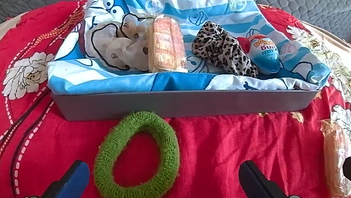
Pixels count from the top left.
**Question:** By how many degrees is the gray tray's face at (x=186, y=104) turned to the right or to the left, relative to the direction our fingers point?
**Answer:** to the right by 5°

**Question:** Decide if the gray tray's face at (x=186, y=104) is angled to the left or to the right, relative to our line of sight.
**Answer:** to the right

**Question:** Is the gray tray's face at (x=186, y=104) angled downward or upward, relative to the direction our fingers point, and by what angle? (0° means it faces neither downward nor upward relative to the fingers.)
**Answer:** downward by 35°

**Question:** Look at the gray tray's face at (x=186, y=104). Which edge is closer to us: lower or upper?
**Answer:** the upper edge

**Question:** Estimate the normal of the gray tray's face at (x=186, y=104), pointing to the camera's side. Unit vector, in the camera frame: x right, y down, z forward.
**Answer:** (0.11, 0.74, -0.67)

